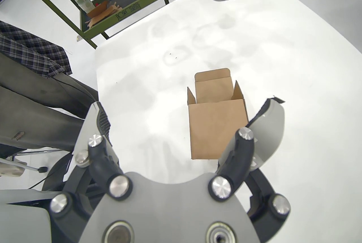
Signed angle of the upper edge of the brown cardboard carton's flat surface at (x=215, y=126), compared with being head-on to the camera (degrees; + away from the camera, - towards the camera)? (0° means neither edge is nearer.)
1
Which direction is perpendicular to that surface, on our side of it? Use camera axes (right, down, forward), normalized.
(-0.26, -0.05, -0.97)
